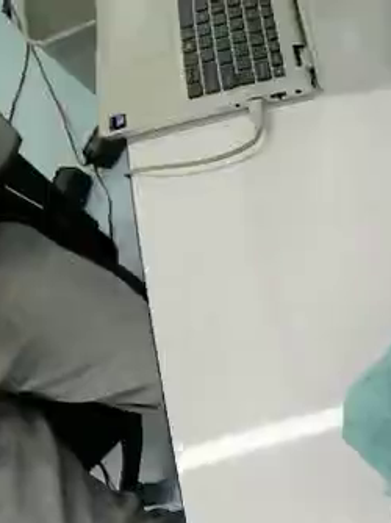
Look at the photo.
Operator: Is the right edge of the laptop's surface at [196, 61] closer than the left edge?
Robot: yes
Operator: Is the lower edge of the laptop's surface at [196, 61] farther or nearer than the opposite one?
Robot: nearer
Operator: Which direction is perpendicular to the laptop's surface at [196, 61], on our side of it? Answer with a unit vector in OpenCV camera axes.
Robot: [-0.52, -0.42, -0.75]
